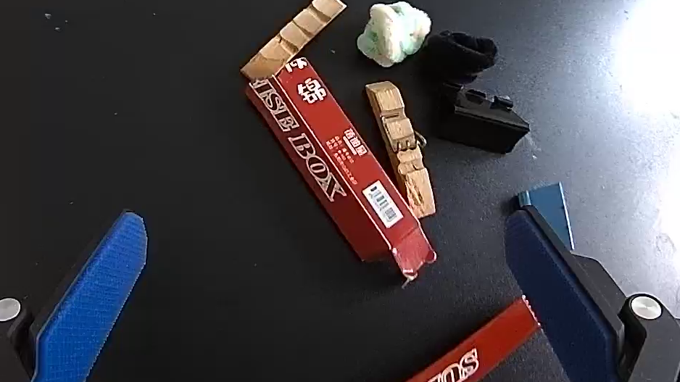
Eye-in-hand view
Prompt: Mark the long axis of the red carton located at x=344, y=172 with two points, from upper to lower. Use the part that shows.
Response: x=272, y=66 and x=417, y=275

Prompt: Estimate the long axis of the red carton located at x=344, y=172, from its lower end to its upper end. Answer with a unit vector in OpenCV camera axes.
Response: (-0.56, -0.83, 0.03)

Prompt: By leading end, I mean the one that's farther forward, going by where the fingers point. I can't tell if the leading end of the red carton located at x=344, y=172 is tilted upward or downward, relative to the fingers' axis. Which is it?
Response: Upward.

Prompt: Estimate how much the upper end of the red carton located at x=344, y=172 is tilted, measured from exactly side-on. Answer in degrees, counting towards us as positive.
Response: -4

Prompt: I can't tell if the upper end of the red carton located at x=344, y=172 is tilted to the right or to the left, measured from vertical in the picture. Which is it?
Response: To the left.

